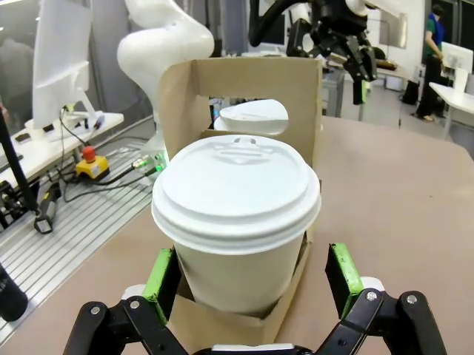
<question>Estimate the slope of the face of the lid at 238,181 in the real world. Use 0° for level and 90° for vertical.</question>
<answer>7 degrees</answer>
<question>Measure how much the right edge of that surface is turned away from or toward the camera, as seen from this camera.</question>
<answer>5 degrees toward the camera</answer>
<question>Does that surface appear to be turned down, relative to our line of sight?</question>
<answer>No</answer>
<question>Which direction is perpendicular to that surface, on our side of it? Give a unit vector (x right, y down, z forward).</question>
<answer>[-0.06, -0.79, -0.61]</answer>
